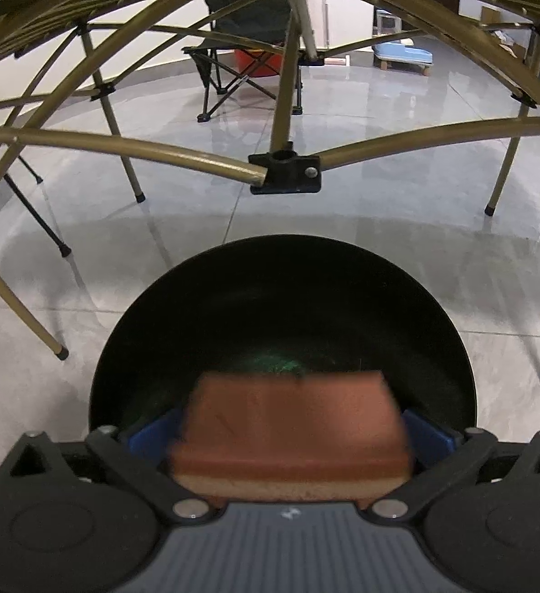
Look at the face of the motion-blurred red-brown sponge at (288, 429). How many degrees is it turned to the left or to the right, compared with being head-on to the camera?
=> to the right by 2°
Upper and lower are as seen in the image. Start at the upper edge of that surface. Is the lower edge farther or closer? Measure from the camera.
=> closer
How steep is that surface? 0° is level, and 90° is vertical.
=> 30°
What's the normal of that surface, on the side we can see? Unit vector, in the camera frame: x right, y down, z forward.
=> (0.01, -0.92, -0.40)
